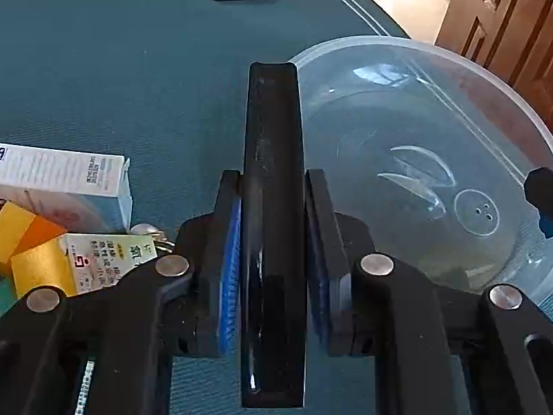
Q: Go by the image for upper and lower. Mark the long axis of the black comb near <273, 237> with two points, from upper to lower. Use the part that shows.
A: <271, 62> and <275, 409>
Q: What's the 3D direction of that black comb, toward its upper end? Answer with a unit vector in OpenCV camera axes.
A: x=-0.02, y=-0.90, z=0.44
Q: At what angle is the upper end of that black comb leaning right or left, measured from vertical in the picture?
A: left by 1 deg
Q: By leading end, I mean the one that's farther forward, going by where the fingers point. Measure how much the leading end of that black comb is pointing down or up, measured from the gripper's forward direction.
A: up by 31 deg
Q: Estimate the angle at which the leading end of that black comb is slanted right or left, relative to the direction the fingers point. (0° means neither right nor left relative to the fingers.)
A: 0 deg
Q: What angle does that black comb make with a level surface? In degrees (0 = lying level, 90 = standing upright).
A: 7 deg
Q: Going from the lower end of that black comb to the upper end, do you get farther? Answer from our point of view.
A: yes
